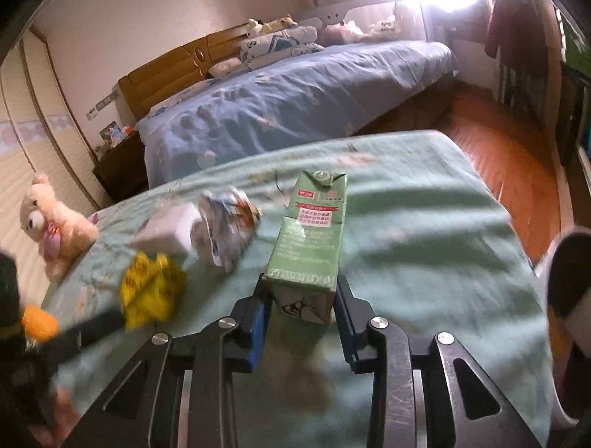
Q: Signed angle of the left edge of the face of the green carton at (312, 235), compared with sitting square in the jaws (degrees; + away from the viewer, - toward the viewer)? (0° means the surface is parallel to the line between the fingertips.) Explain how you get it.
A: Normal (right, down, forward): (-0.13, -0.66, -0.74)
Line between the fingertips: (1.00, 0.00, -0.02)
Result: 7
